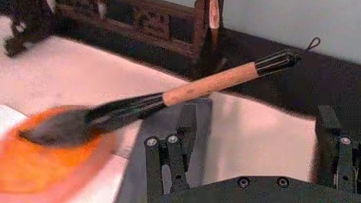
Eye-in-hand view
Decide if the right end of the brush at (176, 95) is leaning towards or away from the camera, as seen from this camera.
Towards the camera.

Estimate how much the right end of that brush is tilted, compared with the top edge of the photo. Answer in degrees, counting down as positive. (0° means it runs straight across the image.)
-18

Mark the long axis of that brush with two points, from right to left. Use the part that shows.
(299, 56) and (21, 145)

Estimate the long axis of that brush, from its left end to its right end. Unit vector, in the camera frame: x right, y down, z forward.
(0.87, -0.25, -0.43)

